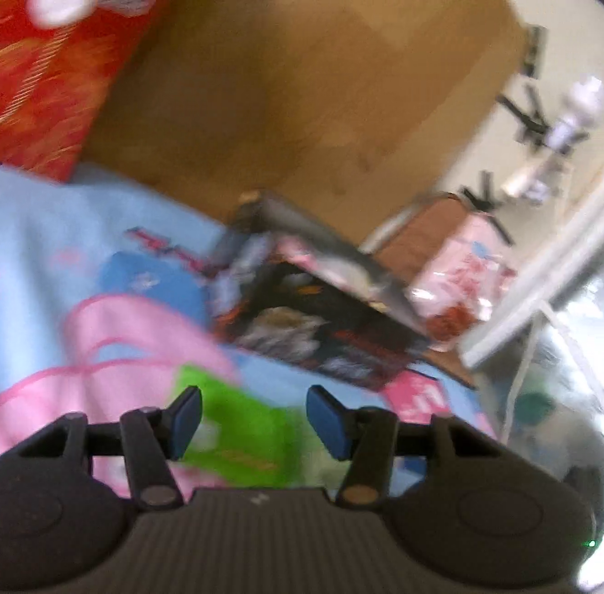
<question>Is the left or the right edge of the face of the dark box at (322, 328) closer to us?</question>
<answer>left</answer>
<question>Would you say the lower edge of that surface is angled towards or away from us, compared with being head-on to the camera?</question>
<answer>away</answer>
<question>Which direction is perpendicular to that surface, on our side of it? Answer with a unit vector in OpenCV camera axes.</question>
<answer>x=0.24, y=0.61, z=-0.75</answer>
